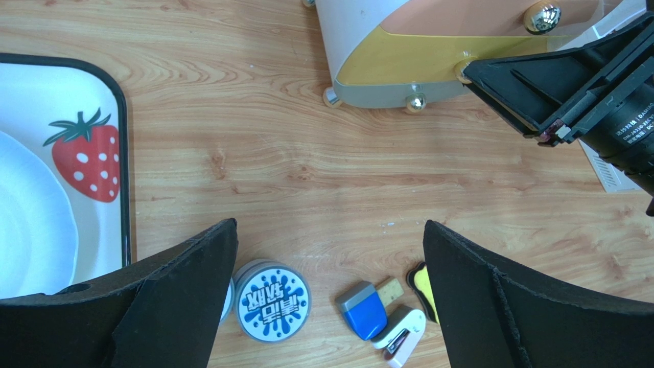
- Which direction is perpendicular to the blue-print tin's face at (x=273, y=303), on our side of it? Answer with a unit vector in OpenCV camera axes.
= x=0.36, y=-0.15, z=-0.92
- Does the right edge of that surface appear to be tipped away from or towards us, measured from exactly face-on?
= away from us
